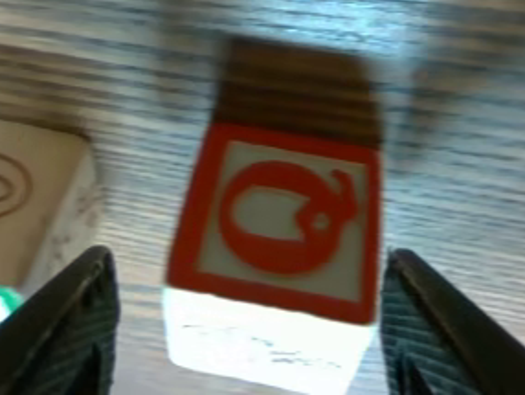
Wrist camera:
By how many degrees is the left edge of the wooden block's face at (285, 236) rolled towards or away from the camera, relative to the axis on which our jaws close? 3° towards
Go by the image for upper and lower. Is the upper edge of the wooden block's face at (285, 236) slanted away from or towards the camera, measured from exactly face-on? away
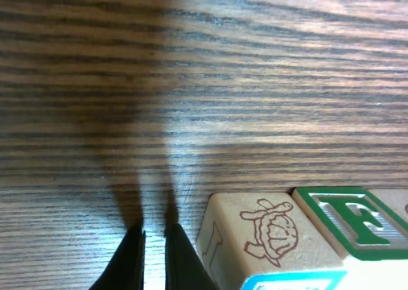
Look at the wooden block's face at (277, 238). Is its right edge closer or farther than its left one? farther
